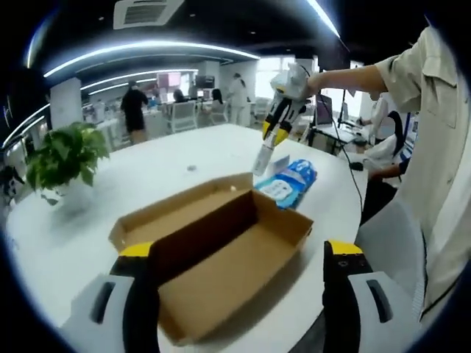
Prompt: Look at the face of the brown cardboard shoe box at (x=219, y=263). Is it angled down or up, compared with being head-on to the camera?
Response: up

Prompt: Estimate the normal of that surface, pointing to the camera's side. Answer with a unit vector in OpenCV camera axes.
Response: (0.06, -0.84, -0.54)

